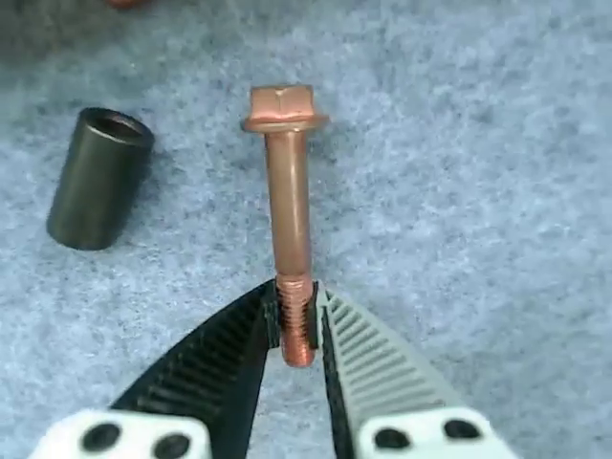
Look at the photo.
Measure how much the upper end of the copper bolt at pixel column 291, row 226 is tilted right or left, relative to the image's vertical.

3° left

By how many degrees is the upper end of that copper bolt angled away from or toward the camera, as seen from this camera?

30° toward

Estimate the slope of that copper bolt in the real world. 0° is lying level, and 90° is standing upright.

2°

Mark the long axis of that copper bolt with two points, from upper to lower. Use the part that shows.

column 284, row 85 and column 298, row 367

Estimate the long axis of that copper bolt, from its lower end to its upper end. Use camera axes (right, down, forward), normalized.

x=-0.03, y=-0.89, z=-0.46

